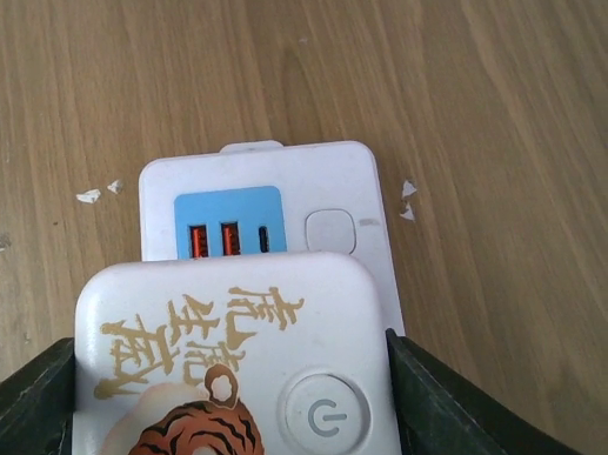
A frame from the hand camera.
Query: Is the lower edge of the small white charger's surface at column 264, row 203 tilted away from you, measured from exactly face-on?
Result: no
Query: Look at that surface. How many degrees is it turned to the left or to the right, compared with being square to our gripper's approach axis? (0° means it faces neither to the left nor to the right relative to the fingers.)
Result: 1 deg to the left
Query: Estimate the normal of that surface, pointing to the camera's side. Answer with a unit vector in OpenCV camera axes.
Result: [0.12, -0.20, -0.97]
